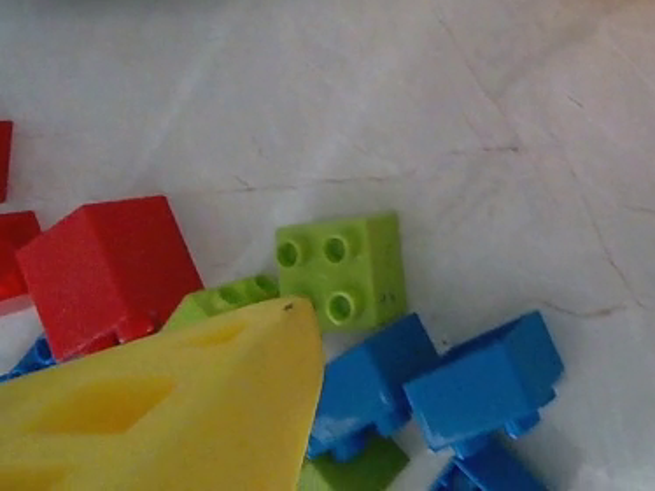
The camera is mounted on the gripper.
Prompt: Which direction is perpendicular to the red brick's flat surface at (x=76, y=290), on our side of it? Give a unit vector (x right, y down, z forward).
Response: (-0.54, 0.14, -0.83)

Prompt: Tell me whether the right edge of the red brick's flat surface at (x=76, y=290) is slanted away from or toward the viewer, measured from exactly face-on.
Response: Toward

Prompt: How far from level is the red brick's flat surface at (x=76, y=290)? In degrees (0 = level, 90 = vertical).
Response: 1°

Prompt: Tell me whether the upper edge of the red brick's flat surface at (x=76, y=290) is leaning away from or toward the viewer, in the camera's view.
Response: Toward

